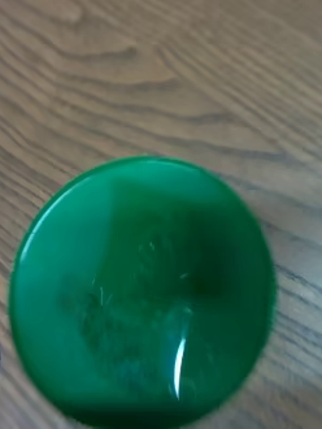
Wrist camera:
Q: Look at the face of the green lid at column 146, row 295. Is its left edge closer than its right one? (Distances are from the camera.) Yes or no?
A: no
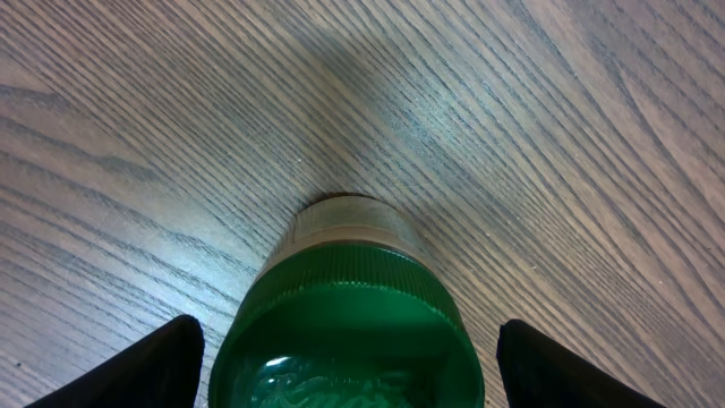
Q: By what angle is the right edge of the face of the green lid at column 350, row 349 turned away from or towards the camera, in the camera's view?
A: 2 degrees away from the camera
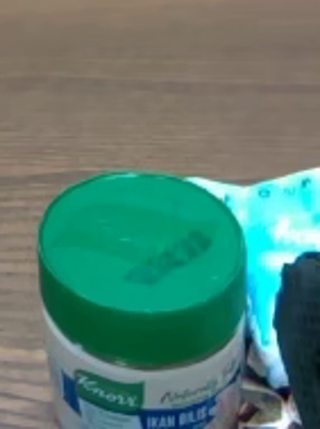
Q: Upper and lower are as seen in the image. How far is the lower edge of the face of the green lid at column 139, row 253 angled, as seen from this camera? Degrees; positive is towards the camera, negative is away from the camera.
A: 43
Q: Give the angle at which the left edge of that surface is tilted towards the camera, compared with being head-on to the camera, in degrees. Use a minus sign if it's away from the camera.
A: 0
